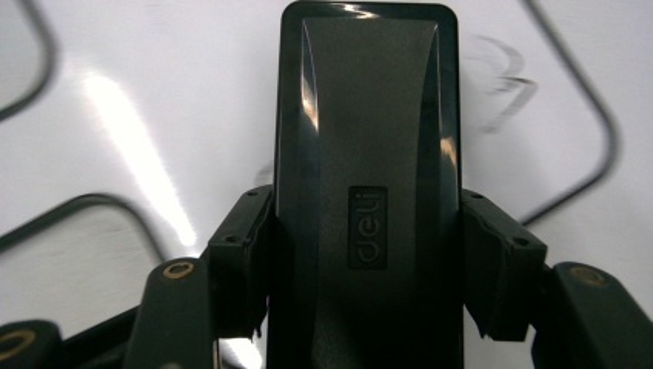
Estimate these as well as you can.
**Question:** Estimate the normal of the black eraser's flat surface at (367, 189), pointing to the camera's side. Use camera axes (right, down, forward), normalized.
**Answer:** x=-0.01, y=-0.12, z=-0.99

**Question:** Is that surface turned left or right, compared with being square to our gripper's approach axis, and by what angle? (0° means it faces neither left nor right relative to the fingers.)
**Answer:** 1° left

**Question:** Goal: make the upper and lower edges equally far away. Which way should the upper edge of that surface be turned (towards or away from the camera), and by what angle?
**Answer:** turn it 6° towards the camera

